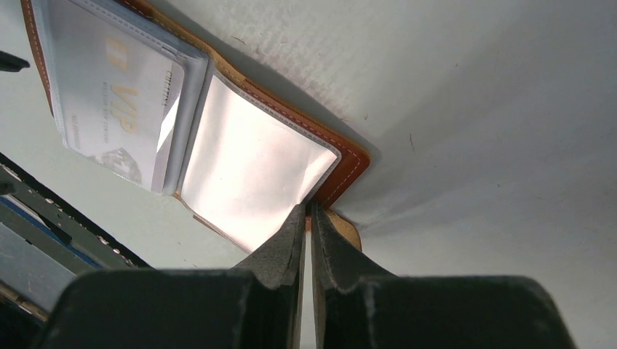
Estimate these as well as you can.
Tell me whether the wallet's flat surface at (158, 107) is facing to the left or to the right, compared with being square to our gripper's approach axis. left
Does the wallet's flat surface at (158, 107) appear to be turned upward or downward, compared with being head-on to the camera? down
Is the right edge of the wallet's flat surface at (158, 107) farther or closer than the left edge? closer
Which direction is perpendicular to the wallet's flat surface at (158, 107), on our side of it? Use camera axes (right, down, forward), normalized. (-0.23, 0.63, -0.74)
